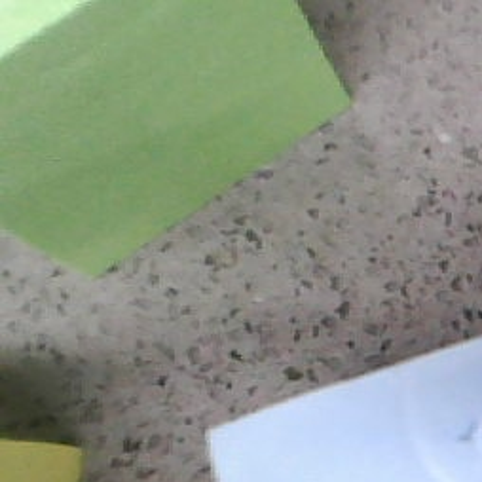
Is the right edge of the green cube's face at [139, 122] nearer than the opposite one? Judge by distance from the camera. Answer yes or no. no
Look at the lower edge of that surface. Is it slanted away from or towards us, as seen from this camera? away
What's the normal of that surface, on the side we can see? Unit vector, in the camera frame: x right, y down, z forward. x=0.53, y=0.74, z=-0.41
